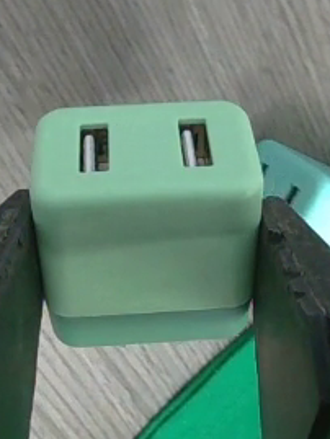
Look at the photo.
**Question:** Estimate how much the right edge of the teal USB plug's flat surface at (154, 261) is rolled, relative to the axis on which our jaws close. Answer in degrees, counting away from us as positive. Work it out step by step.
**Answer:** Normal (right, down, forward): x=0.07, y=0.70, z=-0.72
Line between the fingertips: x=1.00, y=0.00, z=0.01
Result: 3

